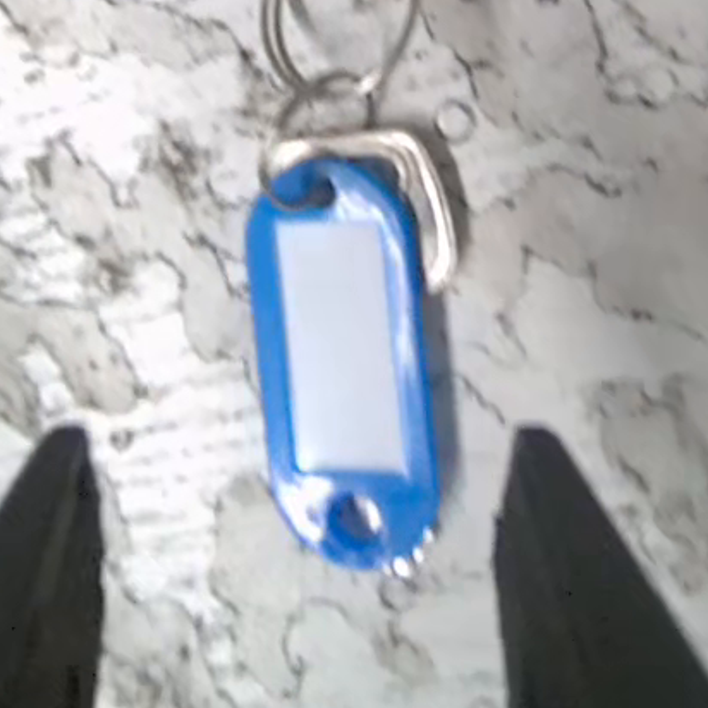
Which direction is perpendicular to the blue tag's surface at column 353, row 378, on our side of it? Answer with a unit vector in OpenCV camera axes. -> (-0.17, 0.42, -0.89)
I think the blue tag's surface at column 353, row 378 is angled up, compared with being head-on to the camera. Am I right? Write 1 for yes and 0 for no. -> 0
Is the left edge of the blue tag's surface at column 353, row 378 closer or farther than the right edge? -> Farther.
